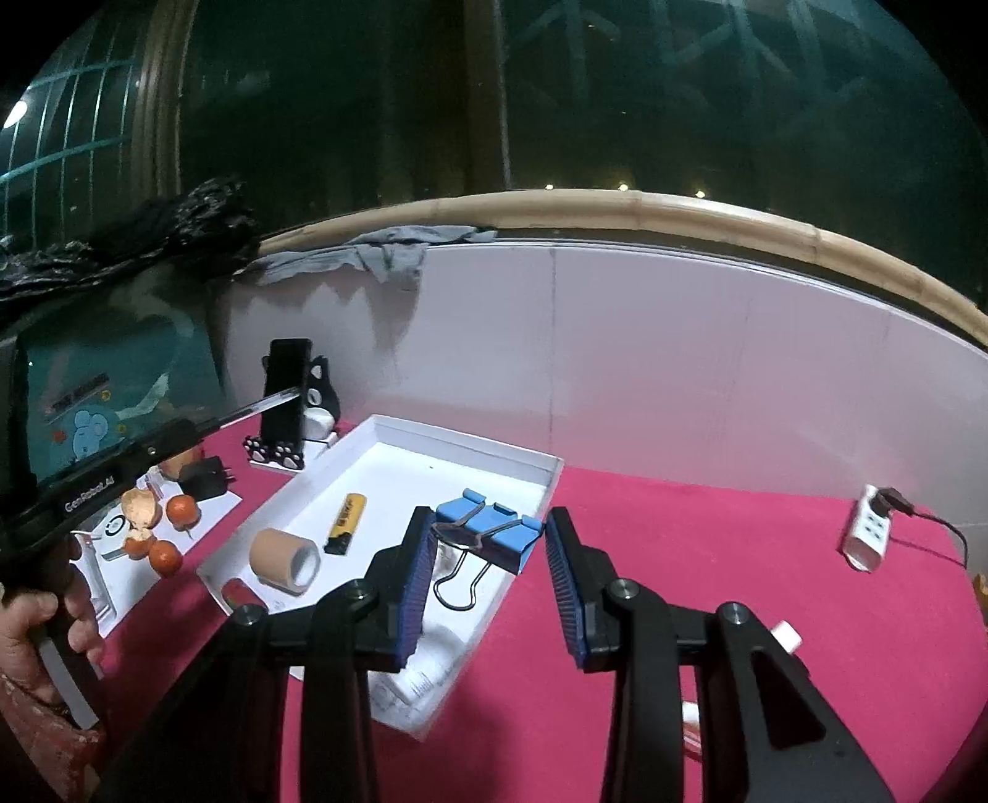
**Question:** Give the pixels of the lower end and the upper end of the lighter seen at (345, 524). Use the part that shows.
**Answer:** (331, 556) and (359, 493)

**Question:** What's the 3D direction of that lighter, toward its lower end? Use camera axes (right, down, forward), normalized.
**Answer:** [-0.07, 0.51, -0.86]

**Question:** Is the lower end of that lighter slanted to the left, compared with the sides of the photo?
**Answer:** yes

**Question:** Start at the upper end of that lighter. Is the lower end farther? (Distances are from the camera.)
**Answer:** no

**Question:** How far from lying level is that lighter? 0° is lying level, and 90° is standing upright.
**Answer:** 1°

